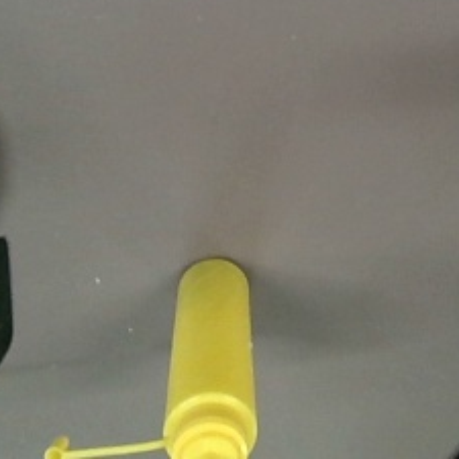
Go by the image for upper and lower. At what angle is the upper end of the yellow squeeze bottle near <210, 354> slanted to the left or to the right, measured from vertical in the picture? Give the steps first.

Ends: upper <214, 260>; lower <206, 458>
Result: right by 2°

